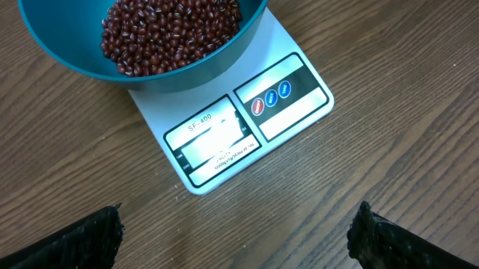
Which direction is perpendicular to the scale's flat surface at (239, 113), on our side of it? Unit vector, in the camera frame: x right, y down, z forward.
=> (-0.02, -0.13, -0.99)
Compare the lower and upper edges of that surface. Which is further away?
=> the upper edge
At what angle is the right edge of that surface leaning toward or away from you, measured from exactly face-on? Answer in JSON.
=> {"direction": "toward", "degrees": 1}
